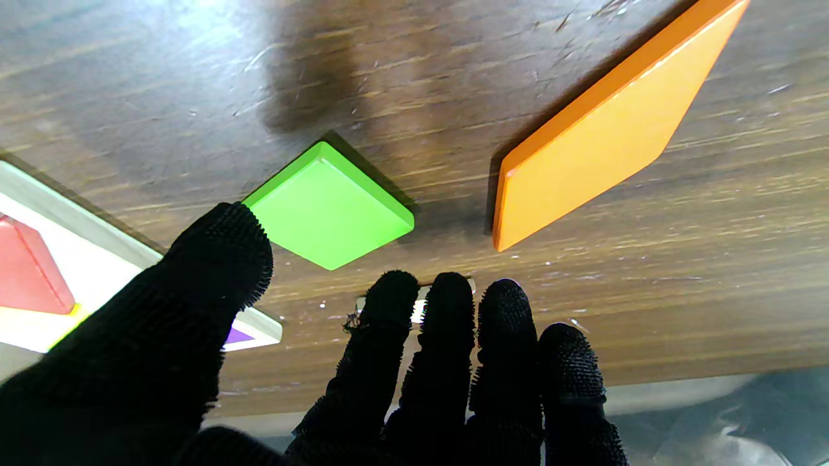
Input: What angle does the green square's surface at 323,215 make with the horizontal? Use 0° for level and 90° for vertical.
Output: 0°
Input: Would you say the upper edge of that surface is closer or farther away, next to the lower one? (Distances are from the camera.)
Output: closer
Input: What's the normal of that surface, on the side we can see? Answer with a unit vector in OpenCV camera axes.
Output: x=0.05, y=0.80, z=-0.59
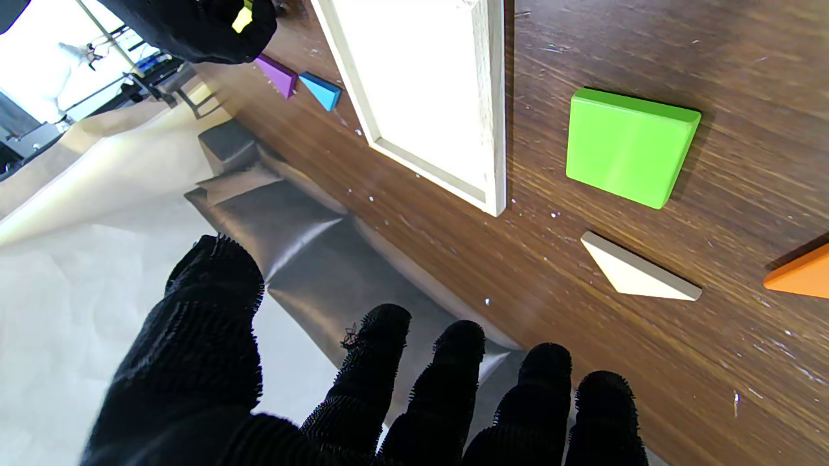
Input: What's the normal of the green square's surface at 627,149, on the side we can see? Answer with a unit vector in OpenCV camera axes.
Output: x=-0.69, y=0.66, z=-0.29
